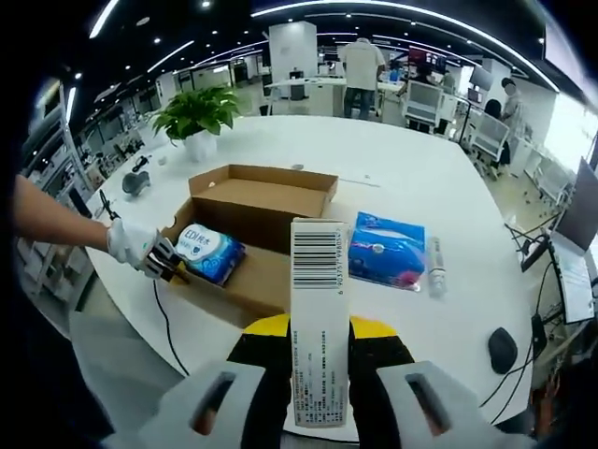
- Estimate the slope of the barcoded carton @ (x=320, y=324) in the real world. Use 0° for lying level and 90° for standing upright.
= 22 degrees
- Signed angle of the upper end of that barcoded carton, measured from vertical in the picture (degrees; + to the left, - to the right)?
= 2
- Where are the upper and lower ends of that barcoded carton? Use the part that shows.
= (x=316, y=218) and (x=324, y=426)
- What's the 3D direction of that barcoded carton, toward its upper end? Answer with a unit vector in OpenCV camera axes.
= [-0.01, -0.93, 0.37]
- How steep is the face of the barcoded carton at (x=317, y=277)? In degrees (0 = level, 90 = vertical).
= 25 degrees
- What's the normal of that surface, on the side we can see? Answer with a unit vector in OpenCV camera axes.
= [-0.05, -0.32, -0.95]
